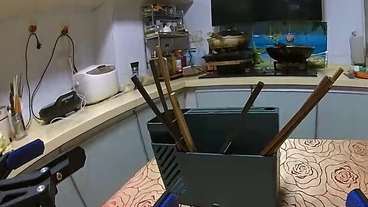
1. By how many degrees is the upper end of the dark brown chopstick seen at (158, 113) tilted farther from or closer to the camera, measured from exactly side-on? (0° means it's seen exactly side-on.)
23 degrees closer to the camera
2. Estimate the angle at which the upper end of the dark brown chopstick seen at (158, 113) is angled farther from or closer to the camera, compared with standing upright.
11 degrees closer to the camera
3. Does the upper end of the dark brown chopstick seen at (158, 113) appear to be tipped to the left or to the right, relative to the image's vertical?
to the left
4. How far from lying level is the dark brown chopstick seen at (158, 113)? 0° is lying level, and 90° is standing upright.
64 degrees
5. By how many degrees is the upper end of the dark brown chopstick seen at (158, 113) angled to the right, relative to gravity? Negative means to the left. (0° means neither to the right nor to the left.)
-25
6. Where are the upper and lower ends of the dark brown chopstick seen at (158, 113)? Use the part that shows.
(132, 76) and (186, 148)
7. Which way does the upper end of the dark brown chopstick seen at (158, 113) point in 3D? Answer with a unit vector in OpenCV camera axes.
(-0.51, -0.76, -0.41)
